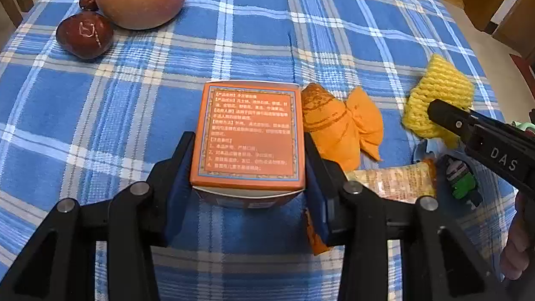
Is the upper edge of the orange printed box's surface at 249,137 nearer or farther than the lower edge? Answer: farther
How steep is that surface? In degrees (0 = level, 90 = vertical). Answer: 4 deg
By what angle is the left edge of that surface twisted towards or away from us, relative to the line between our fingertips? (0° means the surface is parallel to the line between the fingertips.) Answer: 3 deg towards
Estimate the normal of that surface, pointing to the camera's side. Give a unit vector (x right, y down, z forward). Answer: x=0.13, y=-0.33, z=-0.94
